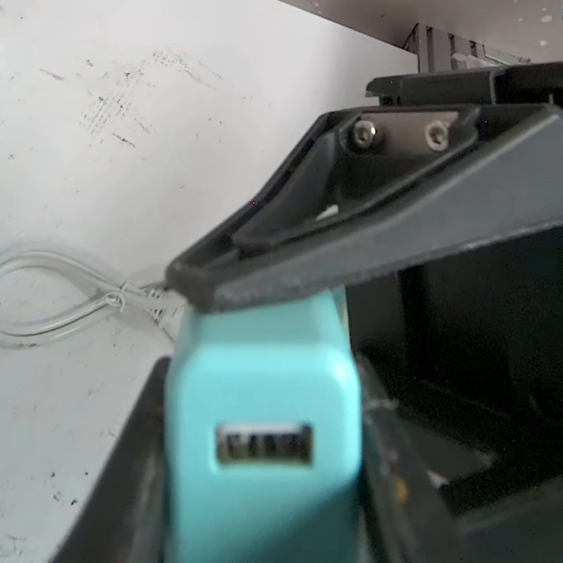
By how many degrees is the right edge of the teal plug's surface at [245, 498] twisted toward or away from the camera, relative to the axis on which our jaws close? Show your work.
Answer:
Normal (right, down, forward): [0.05, 0.34, -0.94]
Line between the fingertips: [1.00, -0.01, 0.05]
Result: 0°
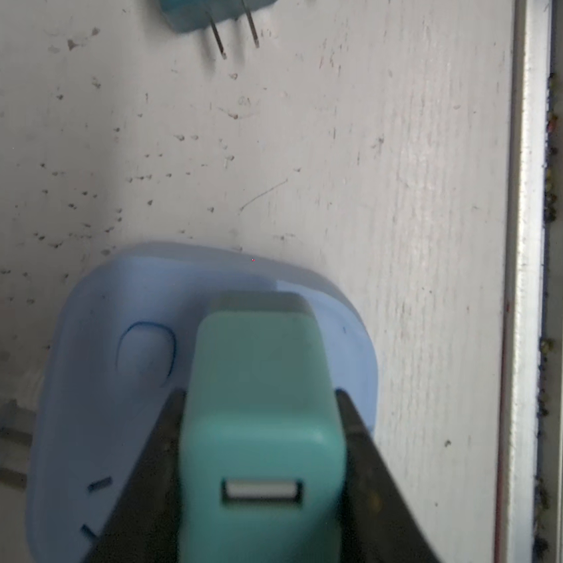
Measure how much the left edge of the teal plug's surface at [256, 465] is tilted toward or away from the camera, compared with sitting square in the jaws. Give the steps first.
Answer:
Normal (right, down, forward): [0.06, 0.45, -0.89]
Line between the fingertips: [1.00, -0.01, 0.06]
Result: 0°
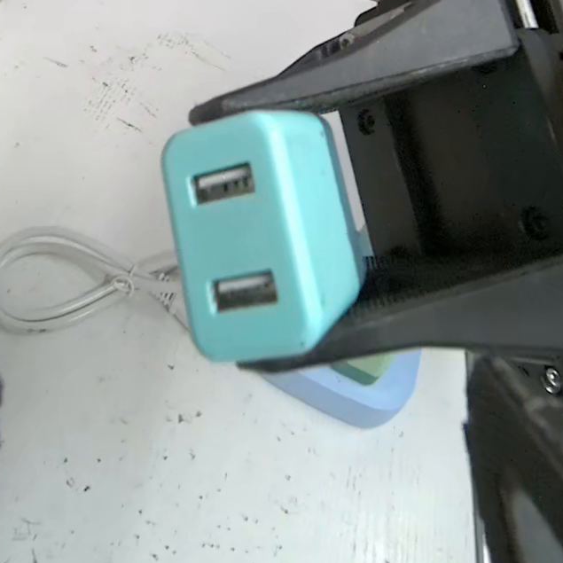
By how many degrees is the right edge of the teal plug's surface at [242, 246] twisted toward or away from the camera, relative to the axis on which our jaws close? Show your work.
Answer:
Normal (right, down, forward): [-0.24, 0.27, -0.93]
Line between the fingertips: [1.00, -0.02, 0.09]
Result: toward by 19°
